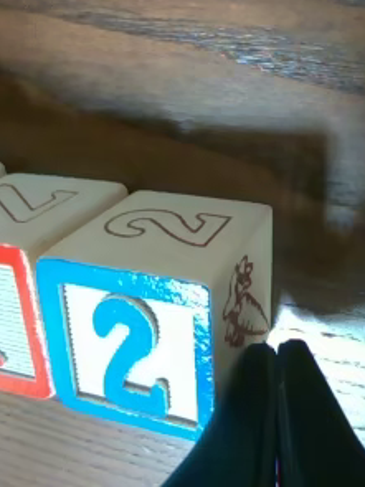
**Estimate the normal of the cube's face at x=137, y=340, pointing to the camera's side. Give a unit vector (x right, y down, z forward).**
(-0.42, 0.41, -0.81)

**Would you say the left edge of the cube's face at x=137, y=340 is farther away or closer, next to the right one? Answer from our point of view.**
Farther away

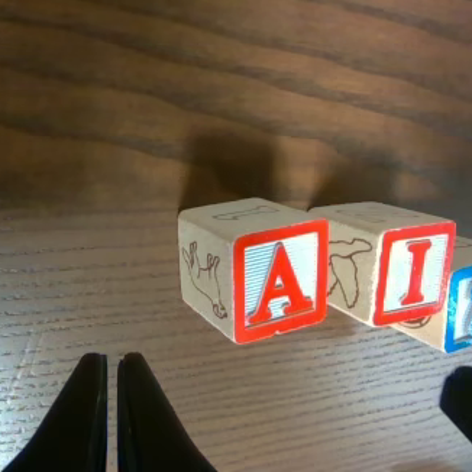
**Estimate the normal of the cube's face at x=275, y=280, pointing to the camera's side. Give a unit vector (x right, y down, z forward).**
(0.54, 0.24, -0.81)

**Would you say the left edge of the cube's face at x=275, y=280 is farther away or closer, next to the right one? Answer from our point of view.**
Closer

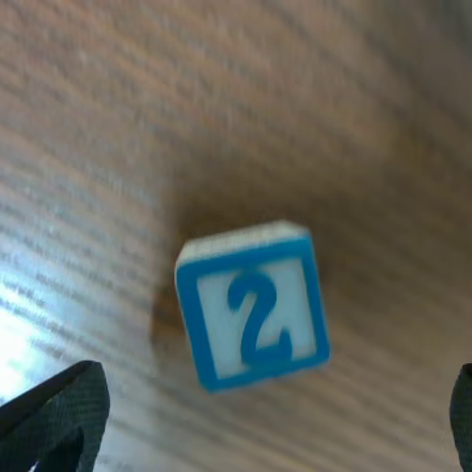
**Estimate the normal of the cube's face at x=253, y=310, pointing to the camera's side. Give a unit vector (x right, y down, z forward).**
(0.07, 0.11, -0.99)

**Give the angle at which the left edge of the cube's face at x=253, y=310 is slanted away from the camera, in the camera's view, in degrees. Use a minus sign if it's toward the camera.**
-7

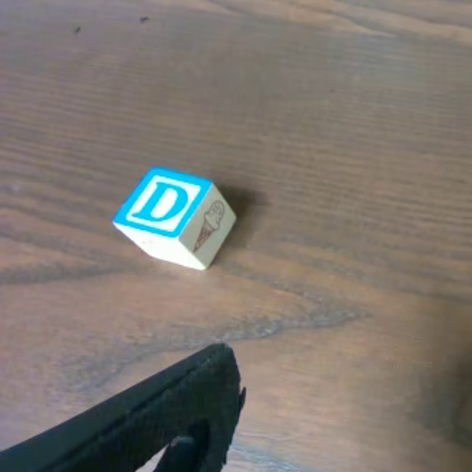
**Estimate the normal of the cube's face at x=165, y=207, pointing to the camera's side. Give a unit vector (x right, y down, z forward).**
(-0.34, -0.45, -0.83)

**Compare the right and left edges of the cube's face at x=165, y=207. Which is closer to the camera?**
Right

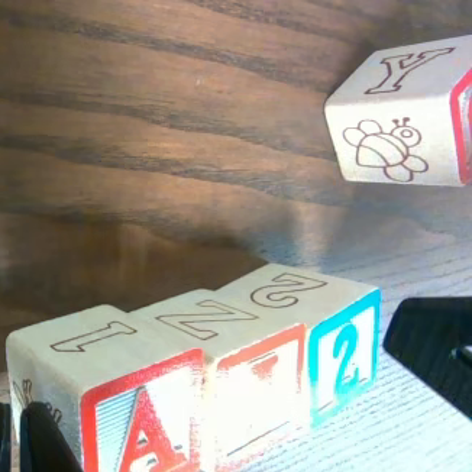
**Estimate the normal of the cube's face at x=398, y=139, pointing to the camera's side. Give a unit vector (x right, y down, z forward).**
(-0.57, 0.62, -0.54)

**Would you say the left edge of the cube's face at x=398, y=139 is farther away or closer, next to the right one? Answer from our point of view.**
Farther away

